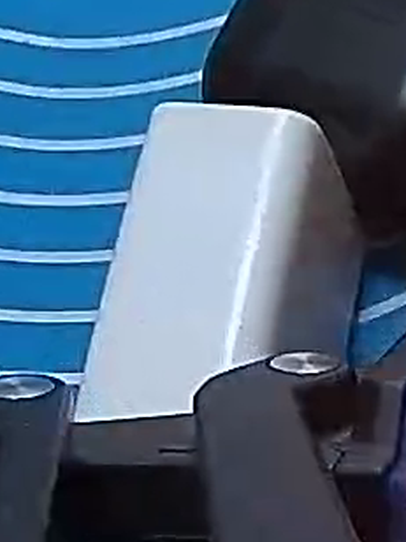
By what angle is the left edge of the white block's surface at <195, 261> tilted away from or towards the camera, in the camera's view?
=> 22 degrees away from the camera
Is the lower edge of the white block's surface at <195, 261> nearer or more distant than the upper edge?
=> nearer
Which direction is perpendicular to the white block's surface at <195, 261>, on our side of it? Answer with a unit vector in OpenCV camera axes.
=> x=-0.33, y=-0.44, z=-0.83
